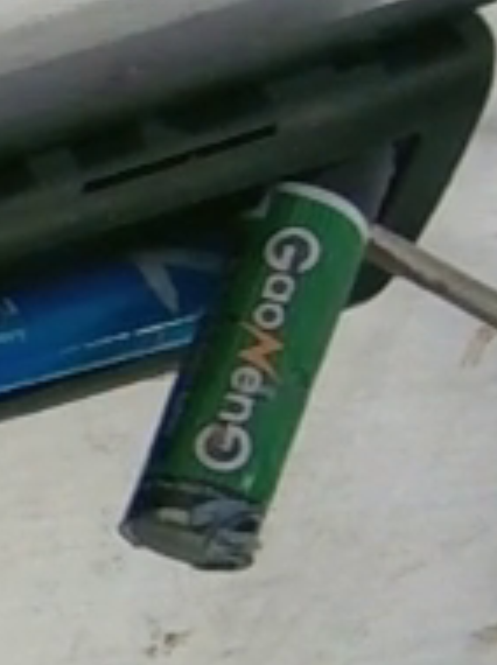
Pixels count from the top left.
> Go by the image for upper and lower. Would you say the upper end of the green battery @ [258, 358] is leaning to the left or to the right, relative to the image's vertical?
Right
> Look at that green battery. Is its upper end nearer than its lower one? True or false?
False
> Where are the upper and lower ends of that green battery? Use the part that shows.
[345, 144] and [177, 561]
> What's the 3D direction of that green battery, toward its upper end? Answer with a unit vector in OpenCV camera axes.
[0.27, -0.84, 0.47]
